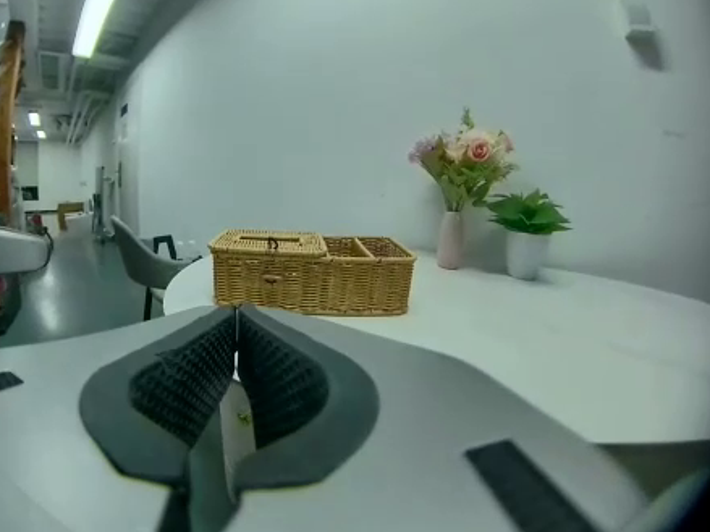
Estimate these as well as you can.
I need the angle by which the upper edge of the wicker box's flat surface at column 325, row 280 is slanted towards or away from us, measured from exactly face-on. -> 25° towards us
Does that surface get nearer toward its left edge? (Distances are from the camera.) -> Yes
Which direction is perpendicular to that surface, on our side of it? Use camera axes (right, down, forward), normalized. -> [0.25, 0.36, -0.90]
